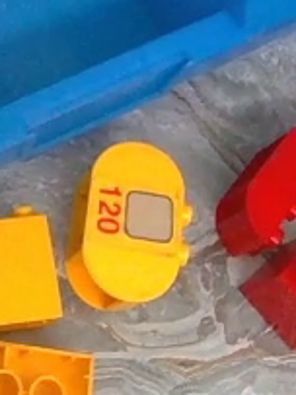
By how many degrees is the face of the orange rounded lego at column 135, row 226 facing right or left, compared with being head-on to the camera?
17 degrees right
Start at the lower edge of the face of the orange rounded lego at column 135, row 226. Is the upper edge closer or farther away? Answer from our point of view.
Farther away
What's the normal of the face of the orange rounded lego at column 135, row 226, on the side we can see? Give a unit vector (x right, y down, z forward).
[0.31, -0.25, -0.92]
